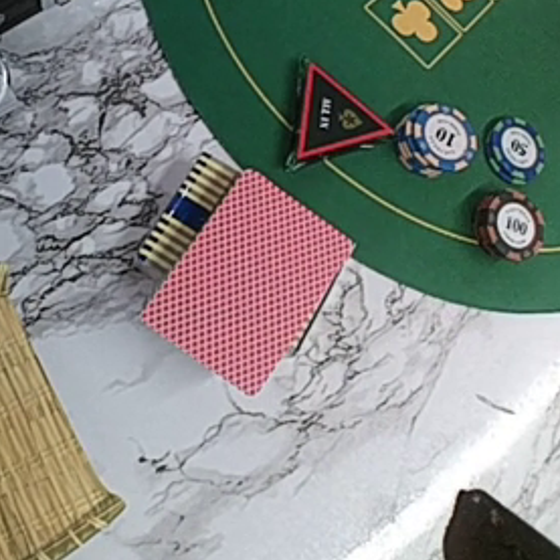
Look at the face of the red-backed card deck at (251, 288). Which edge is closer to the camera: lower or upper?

The lower edge.

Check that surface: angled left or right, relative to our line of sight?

Right.

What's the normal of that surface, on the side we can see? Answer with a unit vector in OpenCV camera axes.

x=0.23, y=-0.19, z=-0.95

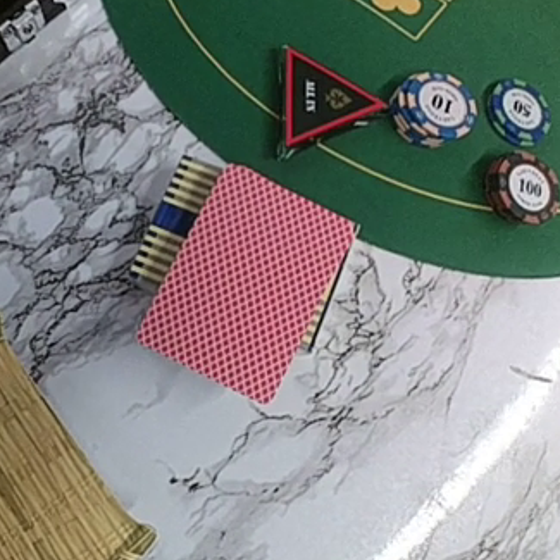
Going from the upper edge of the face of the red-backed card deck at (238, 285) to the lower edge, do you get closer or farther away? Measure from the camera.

Closer.

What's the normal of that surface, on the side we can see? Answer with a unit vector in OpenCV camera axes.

x=0.12, y=-0.19, z=-0.97

